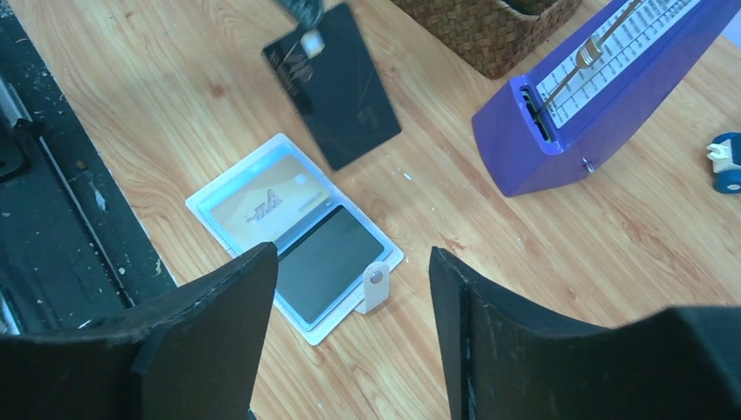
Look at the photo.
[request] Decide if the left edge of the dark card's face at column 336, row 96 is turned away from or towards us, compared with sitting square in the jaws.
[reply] towards
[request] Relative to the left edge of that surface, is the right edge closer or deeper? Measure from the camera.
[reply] deeper
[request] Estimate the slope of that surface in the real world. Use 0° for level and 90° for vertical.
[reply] 52 degrees
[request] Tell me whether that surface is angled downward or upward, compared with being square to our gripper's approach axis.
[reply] up
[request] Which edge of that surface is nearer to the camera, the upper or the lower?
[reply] upper
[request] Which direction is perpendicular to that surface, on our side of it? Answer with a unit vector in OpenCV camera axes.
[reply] x=0.36, y=0.47, z=-0.81
